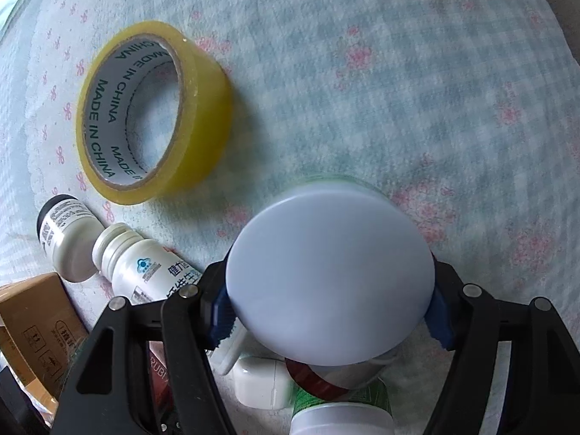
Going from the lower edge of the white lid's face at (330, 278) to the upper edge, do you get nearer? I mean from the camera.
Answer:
Yes.
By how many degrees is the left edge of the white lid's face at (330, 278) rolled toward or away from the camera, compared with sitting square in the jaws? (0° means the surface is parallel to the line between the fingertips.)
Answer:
Away from the camera by 1 degree.
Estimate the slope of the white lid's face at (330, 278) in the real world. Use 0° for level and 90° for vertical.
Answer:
1 degree.
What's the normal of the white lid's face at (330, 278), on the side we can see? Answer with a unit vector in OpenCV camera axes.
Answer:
(-0.16, 0.22, -0.96)
